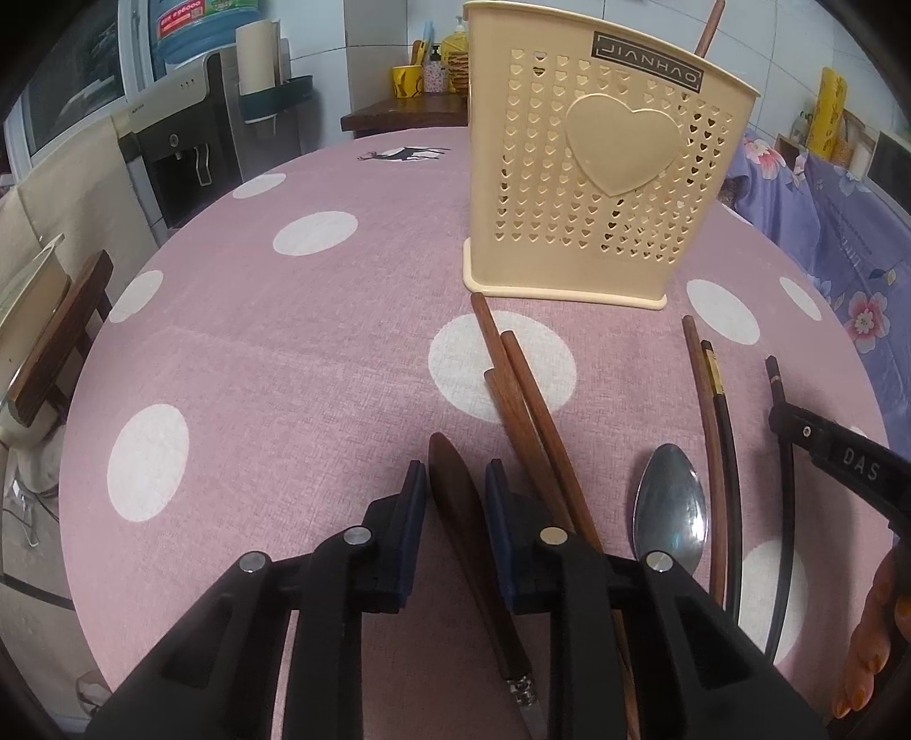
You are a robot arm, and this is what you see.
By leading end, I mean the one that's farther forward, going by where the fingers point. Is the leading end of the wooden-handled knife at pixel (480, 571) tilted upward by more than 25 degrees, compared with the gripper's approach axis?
yes
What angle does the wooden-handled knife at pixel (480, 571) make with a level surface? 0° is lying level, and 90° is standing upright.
3 degrees
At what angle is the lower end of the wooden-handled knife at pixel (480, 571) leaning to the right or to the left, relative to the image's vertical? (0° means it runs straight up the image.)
19 degrees right
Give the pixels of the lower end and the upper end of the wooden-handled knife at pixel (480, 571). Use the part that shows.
(529, 703) and (434, 433)
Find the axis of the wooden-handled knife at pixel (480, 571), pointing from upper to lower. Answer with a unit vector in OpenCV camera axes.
x=0.30, y=0.79, z=-0.54
